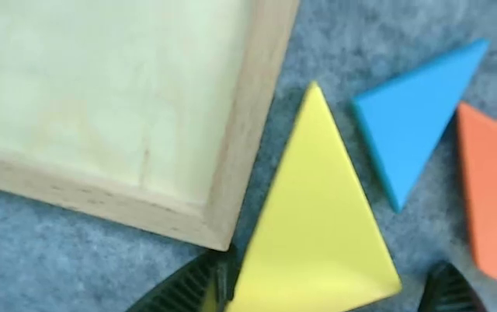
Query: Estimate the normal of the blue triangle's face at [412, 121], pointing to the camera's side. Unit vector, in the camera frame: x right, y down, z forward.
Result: (-0.03, 0.33, -0.94)
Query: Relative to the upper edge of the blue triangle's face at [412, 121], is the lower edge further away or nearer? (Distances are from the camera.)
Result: further away
